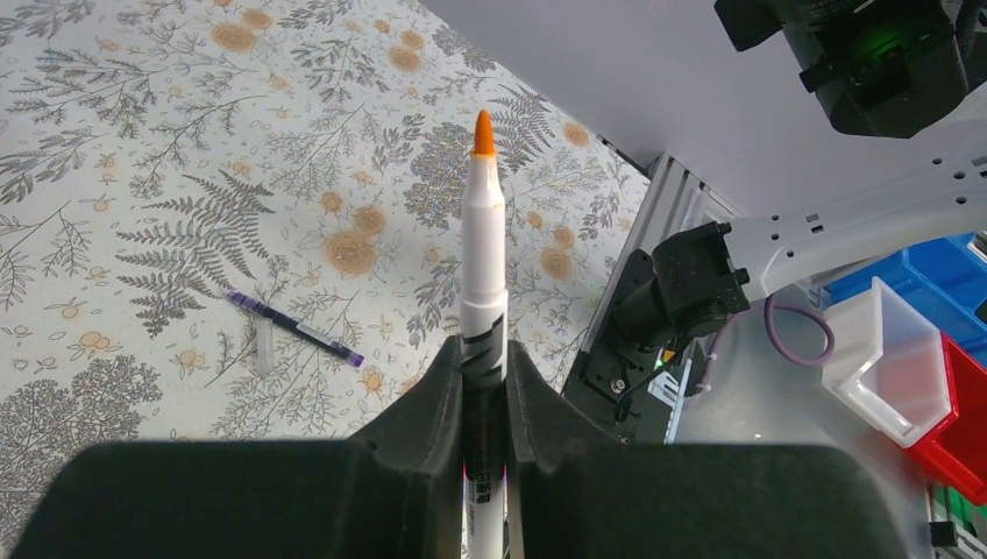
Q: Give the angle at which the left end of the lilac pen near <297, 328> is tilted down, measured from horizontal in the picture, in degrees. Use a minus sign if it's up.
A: -28
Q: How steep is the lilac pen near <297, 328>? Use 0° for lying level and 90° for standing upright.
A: 1°
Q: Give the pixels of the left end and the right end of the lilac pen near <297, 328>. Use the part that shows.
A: <228, 291> and <362, 362>
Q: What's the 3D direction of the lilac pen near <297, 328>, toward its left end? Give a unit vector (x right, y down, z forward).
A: [-0.85, -0.50, -0.17]
